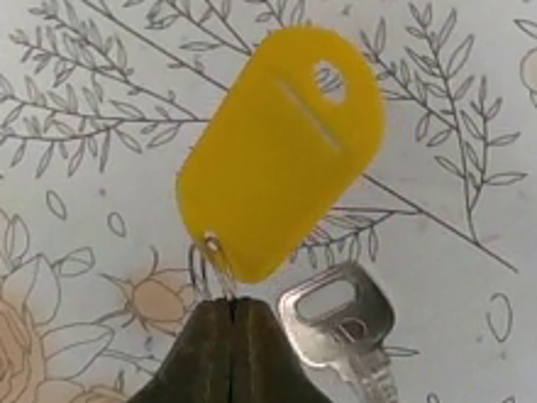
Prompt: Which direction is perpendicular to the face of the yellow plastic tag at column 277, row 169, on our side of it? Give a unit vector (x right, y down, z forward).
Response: [-0.60, 0.39, -0.70]

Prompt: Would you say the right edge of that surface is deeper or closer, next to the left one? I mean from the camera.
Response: closer

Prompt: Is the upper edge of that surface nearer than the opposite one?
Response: yes

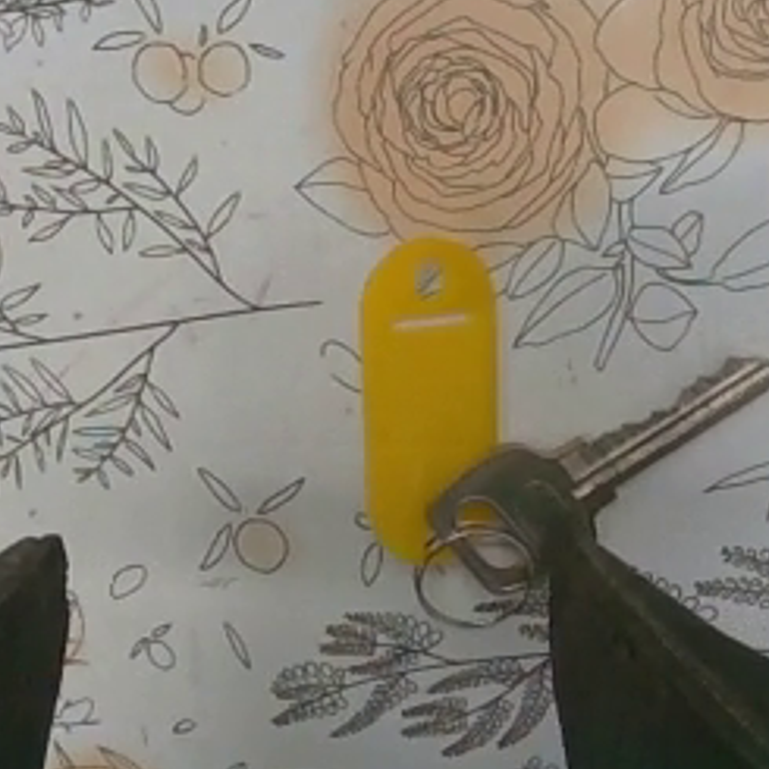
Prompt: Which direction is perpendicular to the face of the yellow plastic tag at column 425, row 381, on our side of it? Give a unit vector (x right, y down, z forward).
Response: [-0.24, 0.18, -0.95]

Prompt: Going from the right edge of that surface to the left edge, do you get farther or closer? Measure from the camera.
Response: farther

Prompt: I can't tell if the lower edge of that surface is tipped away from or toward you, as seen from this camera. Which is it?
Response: away

